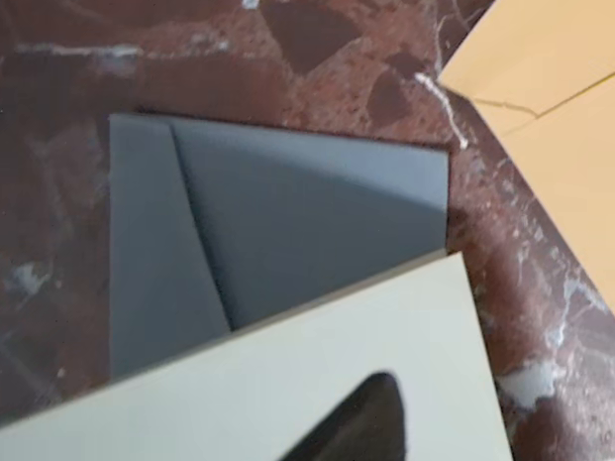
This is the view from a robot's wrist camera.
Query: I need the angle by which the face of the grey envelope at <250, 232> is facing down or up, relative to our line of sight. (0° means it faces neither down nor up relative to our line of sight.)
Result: down by 23 degrees
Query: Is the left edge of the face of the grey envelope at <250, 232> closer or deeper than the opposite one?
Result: deeper
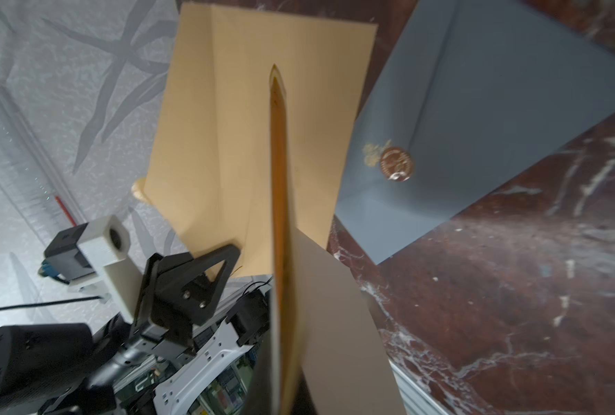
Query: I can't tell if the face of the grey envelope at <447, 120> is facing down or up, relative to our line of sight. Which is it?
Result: down
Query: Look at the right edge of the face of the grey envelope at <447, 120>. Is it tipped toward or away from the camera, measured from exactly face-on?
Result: toward the camera
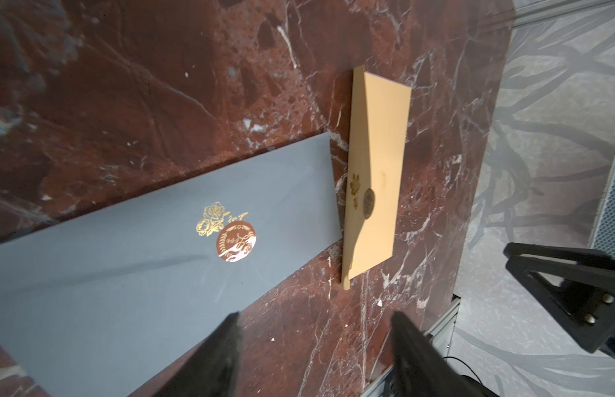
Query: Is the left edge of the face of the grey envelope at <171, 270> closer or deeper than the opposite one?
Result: closer
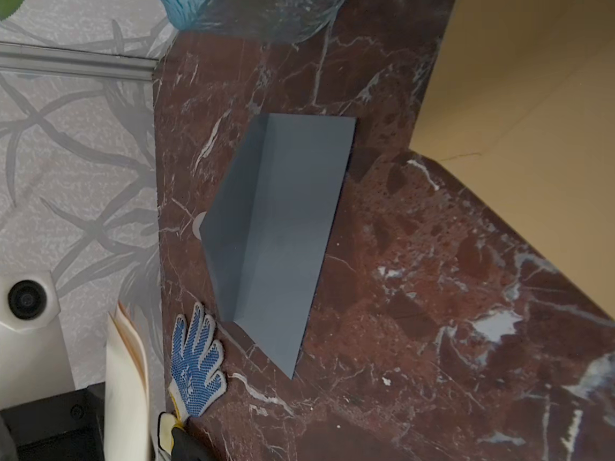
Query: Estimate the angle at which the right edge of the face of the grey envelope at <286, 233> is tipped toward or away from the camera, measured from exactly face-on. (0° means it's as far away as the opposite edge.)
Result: toward the camera by 51 degrees
